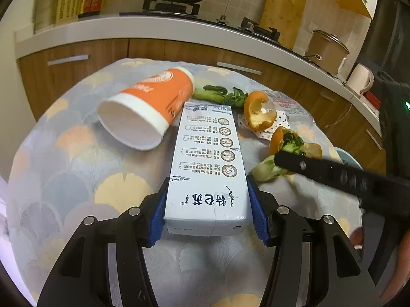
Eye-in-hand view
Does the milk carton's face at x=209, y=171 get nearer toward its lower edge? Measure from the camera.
yes
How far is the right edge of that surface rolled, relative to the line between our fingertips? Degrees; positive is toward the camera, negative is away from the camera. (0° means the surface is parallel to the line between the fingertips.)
-5
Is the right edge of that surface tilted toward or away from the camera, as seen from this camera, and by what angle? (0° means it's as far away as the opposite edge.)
away from the camera by 8 degrees
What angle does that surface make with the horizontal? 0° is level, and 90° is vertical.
11 degrees
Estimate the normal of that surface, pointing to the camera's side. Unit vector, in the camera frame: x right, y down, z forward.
(0.09, -0.67, -0.74)
